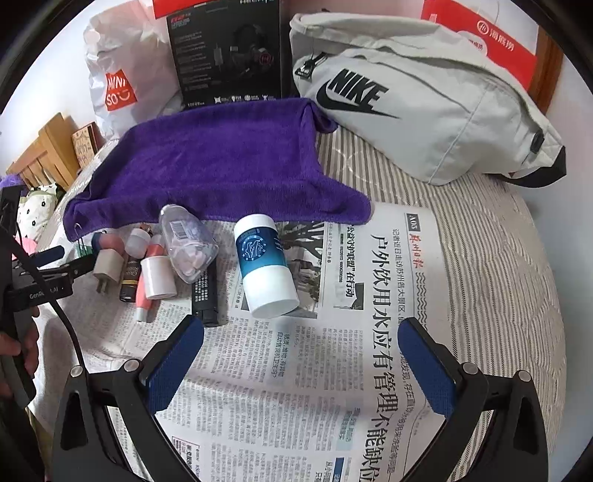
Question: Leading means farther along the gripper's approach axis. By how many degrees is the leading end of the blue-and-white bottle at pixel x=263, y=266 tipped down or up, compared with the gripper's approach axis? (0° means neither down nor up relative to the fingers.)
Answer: 46° up

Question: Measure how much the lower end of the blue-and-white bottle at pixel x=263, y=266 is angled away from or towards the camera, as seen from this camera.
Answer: 29° towards

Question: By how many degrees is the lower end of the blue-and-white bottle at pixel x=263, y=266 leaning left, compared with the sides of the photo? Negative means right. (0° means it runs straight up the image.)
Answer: -13

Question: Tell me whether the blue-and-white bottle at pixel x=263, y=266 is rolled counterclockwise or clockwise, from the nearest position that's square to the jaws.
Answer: counterclockwise

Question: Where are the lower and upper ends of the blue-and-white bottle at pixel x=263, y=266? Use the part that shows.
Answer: x=275, y=317 and x=251, y=214

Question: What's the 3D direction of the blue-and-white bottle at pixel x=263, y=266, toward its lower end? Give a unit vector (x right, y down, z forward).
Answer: (0.27, 0.81, -0.52)

